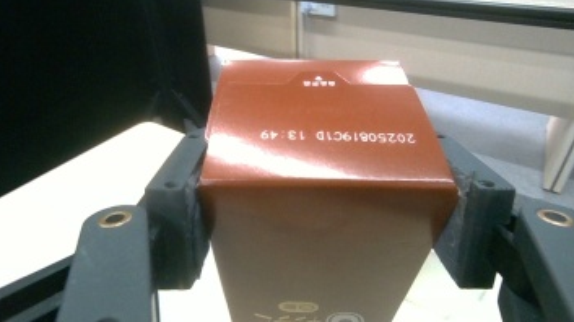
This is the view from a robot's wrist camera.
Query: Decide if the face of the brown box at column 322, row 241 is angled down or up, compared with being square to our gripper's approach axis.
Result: Down.
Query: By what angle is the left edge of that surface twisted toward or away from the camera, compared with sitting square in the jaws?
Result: 1 degree away from the camera.
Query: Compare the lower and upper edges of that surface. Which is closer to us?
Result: The upper edge.
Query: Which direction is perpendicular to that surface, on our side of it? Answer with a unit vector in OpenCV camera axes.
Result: [0.00, 0.69, -0.72]
